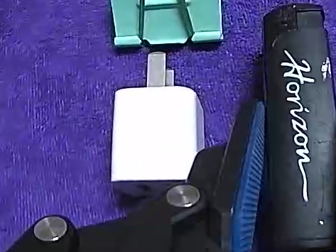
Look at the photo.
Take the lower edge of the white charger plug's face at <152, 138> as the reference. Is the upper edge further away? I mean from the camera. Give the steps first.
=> Normal (right, down, forward): [-0.13, -0.26, -0.96]
Result: Yes.
